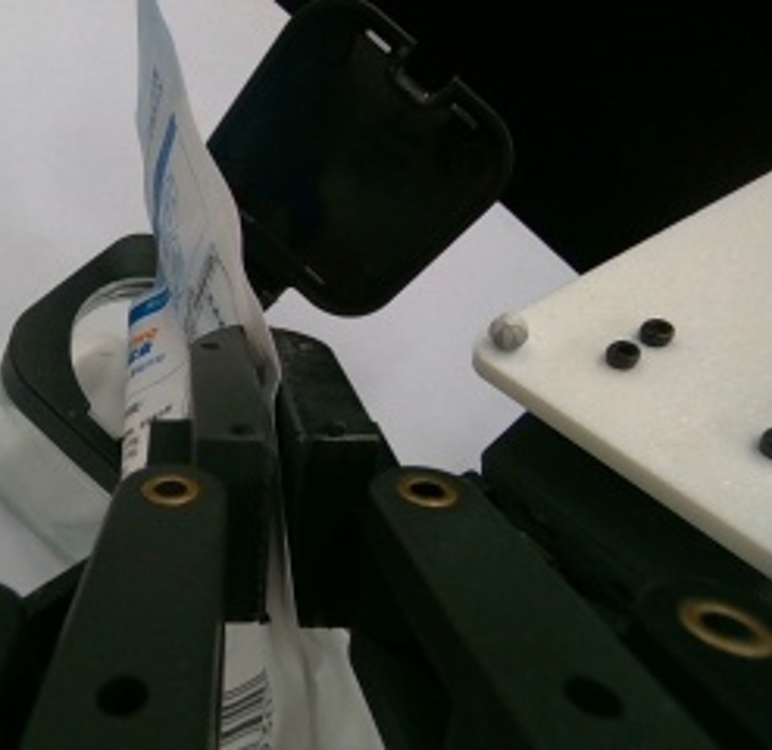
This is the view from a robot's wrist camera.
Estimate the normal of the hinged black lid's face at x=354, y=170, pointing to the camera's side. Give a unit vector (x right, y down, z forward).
x=-0.21, y=0.45, z=-0.87
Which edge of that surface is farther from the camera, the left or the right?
Left.
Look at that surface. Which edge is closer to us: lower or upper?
Upper.
